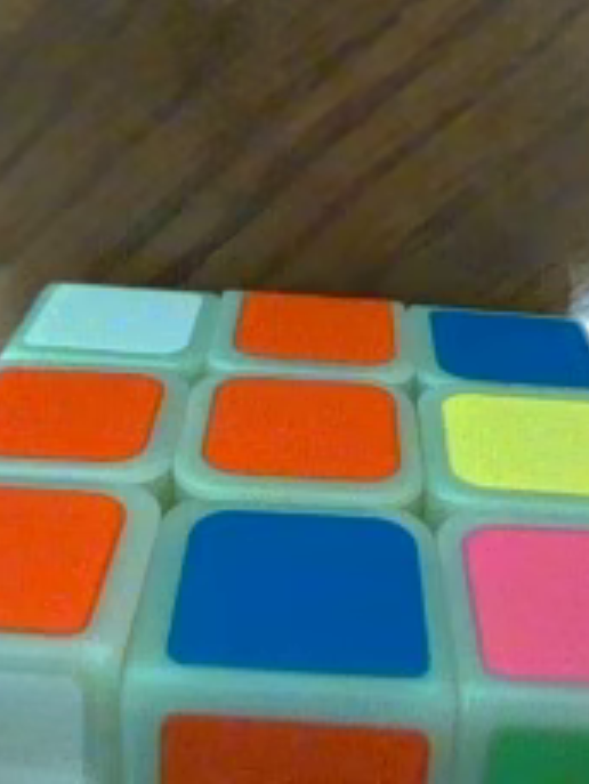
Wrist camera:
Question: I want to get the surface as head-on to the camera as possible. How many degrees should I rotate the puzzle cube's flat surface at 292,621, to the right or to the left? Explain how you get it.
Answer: Normal (right, down, forward): (0.05, -0.86, -0.51)
Result: turn it to the left by 5 deg

